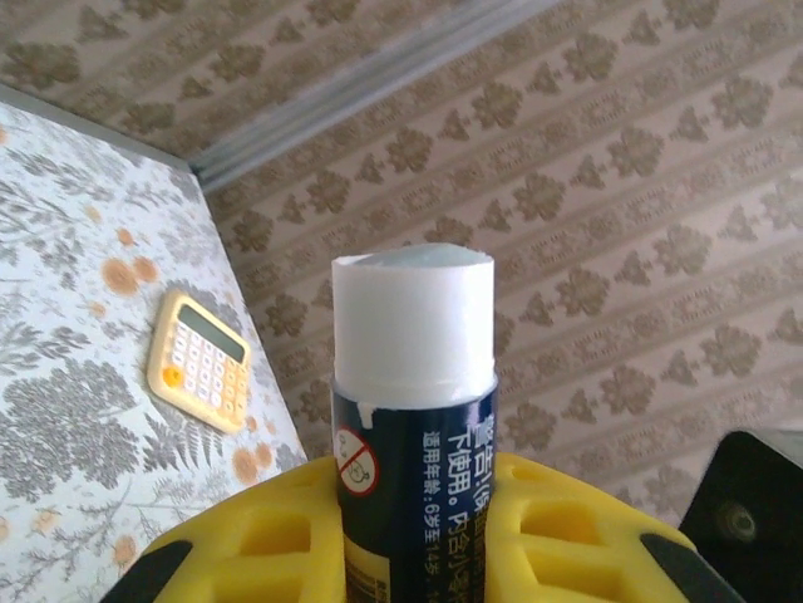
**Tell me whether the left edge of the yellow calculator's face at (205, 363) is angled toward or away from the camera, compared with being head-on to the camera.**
Toward the camera

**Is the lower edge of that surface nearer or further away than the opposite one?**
Nearer

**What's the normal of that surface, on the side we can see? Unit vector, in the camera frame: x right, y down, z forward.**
x=0.89, y=-0.41, z=-0.21

